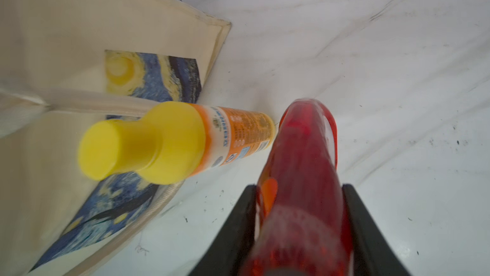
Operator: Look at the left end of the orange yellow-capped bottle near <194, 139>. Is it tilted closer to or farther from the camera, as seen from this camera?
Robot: Closer.
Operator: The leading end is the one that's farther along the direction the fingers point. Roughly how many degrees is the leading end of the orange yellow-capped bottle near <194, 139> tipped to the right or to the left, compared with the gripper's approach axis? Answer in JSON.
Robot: {"direction": "right", "degrees": 22}
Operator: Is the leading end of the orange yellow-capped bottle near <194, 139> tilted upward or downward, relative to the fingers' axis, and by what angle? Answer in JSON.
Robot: {"direction": "down", "degrees": 36}
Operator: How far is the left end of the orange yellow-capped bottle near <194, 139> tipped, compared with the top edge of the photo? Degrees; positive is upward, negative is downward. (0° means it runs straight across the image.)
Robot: -8
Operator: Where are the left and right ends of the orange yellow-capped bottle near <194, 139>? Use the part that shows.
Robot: <78, 155> and <275, 128>
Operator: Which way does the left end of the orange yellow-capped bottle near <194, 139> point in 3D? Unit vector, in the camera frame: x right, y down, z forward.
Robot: [-0.53, 0.07, -0.85]
